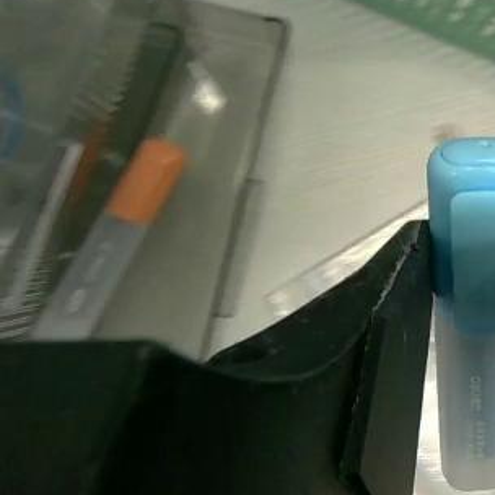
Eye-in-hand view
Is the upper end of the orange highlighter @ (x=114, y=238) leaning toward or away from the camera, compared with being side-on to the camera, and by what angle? 7° toward
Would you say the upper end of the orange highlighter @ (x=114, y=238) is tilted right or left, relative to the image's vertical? right
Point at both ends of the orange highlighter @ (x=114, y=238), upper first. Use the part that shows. (x=171, y=143) and (x=51, y=343)
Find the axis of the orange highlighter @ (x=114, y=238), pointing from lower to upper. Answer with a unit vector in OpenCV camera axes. (0.45, -0.89, -0.06)
